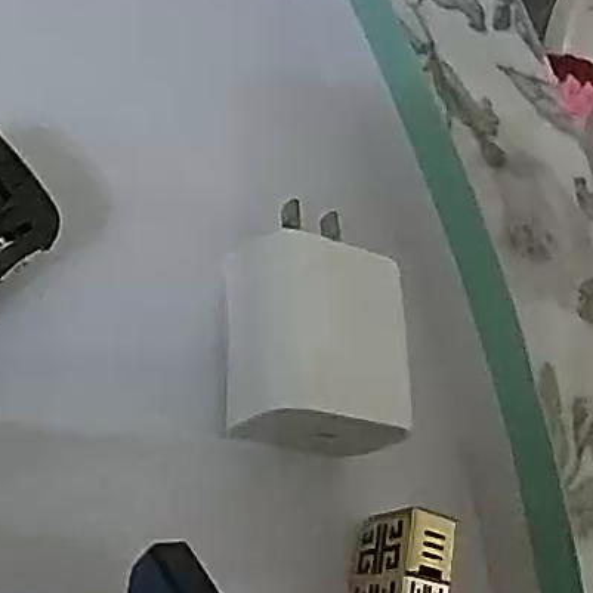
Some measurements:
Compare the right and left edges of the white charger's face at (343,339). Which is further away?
Right
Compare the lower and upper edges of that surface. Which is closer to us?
Lower
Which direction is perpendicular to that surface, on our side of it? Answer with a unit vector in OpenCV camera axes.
x=0.61, y=-0.34, z=-0.72
